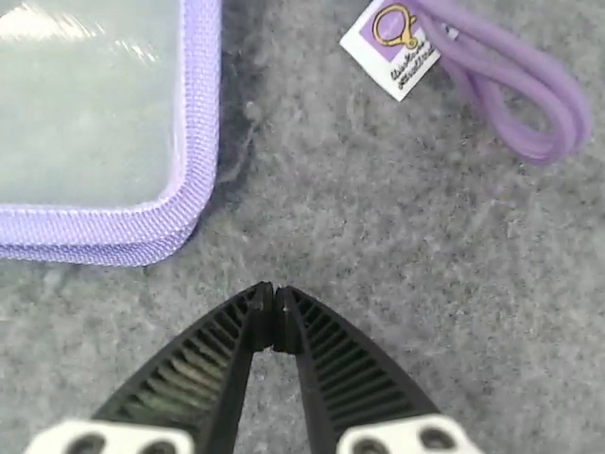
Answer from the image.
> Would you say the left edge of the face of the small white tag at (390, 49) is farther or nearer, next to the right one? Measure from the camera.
nearer
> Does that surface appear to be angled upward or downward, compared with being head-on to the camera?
up
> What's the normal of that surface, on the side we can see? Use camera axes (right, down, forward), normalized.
x=0.07, y=-0.09, z=-0.99
